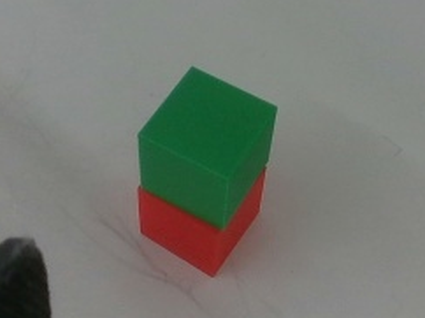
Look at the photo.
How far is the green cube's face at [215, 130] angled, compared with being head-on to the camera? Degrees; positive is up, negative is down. 33
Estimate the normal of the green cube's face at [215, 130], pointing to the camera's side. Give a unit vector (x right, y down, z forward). [0.08, -0.52, -0.85]
